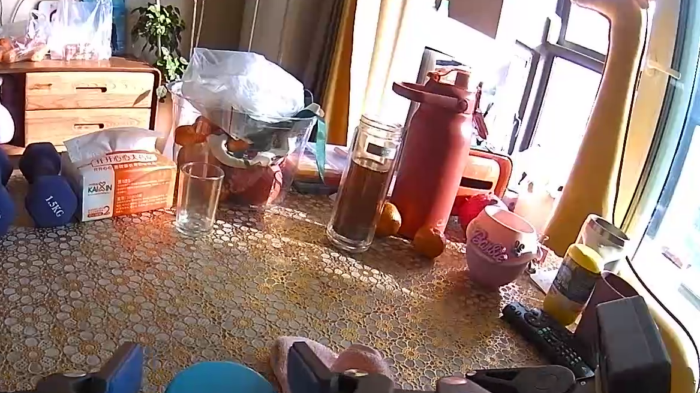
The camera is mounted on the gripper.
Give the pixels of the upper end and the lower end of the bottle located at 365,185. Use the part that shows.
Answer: 381,120 and 346,250
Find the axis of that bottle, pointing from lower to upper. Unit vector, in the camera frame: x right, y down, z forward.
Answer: (0.24, -0.89, -0.40)
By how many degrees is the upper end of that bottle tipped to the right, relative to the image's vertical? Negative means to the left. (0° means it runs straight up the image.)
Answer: 15
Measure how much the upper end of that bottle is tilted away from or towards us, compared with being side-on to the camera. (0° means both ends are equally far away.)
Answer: 22 degrees towards
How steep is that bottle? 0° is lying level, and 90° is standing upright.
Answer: 86 degrees
